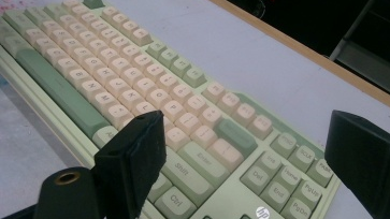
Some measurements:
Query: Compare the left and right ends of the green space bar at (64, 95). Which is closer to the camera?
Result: Right
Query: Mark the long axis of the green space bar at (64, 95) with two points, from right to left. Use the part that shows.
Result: (100, 131) and (20, 51)
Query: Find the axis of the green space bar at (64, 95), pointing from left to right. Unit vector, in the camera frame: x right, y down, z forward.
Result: (0.71, 0.57, -0.41)
